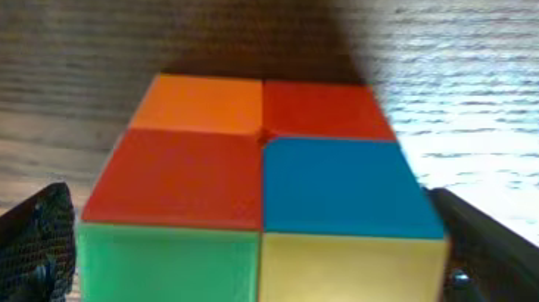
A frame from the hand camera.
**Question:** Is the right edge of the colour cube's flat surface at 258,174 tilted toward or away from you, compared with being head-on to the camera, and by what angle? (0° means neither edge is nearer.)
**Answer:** 8° away from me.

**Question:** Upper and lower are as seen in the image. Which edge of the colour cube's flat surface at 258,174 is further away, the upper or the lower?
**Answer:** The upper edge.

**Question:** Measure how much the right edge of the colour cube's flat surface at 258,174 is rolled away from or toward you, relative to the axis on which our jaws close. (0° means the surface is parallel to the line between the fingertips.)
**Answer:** 4° away from me.

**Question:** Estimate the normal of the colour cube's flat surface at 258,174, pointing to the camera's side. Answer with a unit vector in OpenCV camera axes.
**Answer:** x=0.09, y=-0.84, z=-0.53

